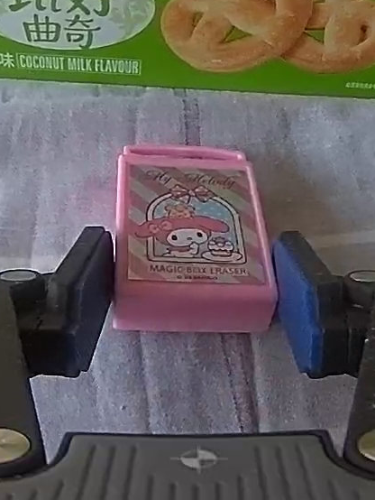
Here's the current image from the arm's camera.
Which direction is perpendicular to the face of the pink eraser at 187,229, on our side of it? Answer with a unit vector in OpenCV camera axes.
x=0.09, y=-0.65, z=-0.76

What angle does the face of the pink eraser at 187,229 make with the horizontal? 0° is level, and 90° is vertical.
4°

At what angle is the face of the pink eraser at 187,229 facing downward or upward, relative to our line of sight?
up by 42°

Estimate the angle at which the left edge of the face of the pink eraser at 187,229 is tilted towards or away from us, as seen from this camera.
towards by 7°

